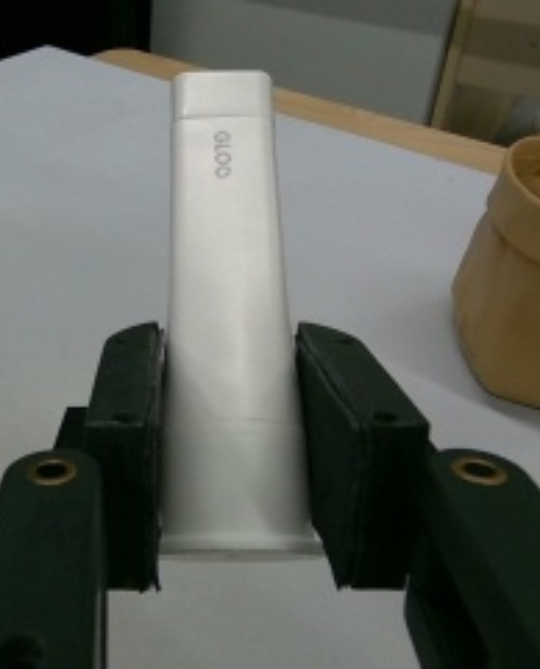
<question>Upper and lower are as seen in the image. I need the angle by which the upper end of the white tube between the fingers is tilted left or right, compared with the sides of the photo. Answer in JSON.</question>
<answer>{"direction": "left", "degrees": 1}</answer>
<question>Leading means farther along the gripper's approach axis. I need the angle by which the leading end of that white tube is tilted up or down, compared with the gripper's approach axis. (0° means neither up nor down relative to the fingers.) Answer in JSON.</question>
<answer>{"direction": "up", "degrees": 50}</answer>
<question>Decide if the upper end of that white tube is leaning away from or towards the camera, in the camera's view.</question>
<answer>away</answer>
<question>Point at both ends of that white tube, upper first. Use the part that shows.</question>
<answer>(221, 71) and (231, 556)</answer>
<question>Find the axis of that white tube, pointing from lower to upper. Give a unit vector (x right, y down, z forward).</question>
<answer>[-0.04, -0.92, 0.38]</answer>
